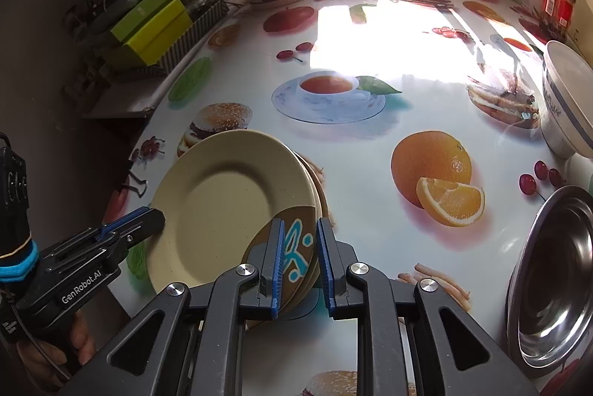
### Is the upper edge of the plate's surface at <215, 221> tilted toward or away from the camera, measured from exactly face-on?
away

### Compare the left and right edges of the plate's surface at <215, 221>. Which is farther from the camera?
left

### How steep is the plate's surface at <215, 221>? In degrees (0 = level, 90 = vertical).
4 degrees

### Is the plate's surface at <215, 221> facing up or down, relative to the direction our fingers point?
up

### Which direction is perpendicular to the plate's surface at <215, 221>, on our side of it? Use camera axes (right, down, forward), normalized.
x=-0.34, y=-0.24, z=-0.91

